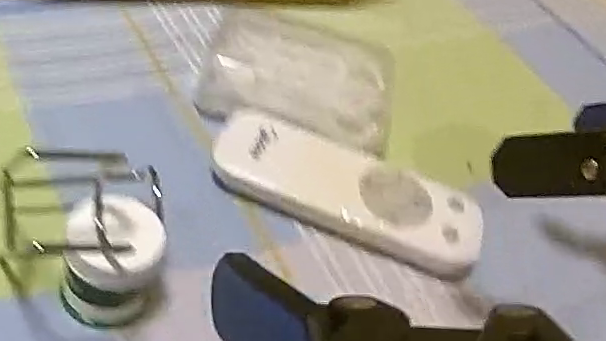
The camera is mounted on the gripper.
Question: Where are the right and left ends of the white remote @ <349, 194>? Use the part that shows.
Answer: <481, 251> and <215, 138>

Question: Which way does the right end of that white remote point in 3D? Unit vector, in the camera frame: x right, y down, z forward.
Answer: (0.92, 0.38, -0.03)

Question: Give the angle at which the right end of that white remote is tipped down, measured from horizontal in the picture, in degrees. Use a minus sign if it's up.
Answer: 23

